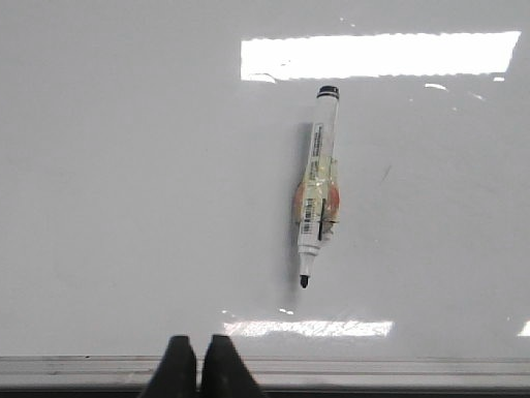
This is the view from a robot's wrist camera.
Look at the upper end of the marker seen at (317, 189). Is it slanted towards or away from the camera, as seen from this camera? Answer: away
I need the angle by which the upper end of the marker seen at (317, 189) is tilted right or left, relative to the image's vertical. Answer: right by 7 deg
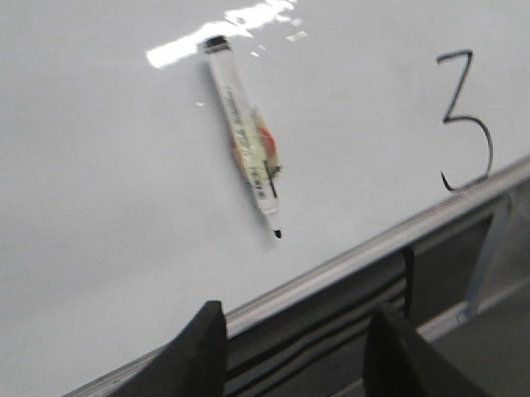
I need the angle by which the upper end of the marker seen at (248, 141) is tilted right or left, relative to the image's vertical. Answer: left by 18 deg
